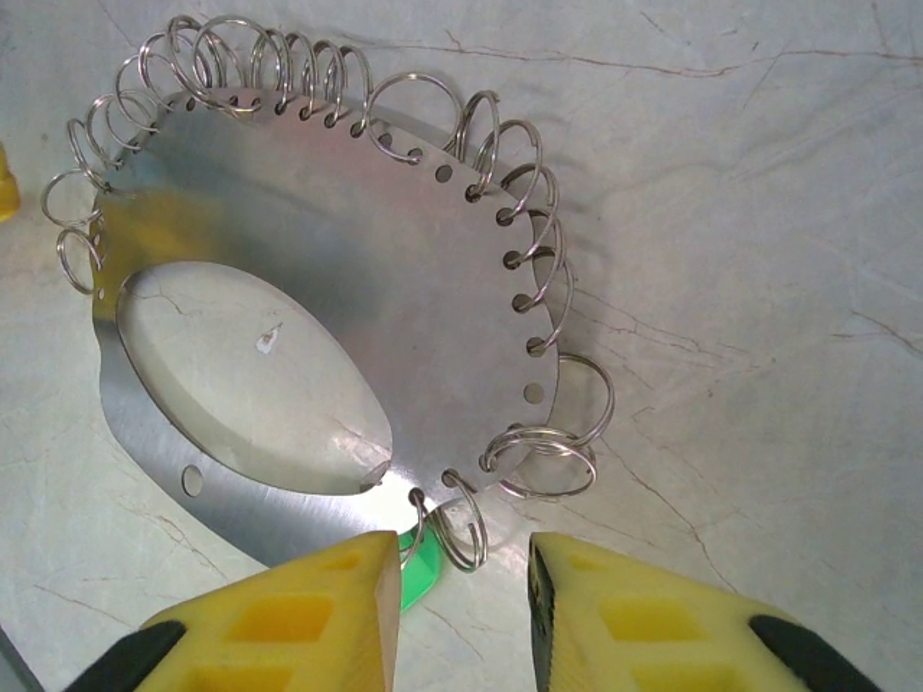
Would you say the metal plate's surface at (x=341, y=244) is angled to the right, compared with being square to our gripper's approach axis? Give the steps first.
Normal (right, down, forward): x=-0.49, y=0.04, z=-0.87
Fingers: x=-0.01, y=-0.44, z=0.90
Result: No.

